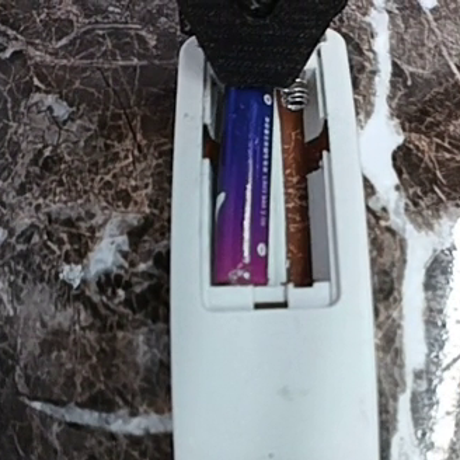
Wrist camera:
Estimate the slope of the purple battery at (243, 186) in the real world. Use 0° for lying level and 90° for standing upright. 1 degree
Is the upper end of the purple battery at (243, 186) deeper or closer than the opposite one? Deeper
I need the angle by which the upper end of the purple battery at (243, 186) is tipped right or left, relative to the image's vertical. Right by 3 degrees
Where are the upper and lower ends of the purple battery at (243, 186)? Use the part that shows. (248, 88) and (239, 284)
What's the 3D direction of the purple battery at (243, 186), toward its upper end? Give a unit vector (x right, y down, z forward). x=0.04, y=-0.95, z=0.30
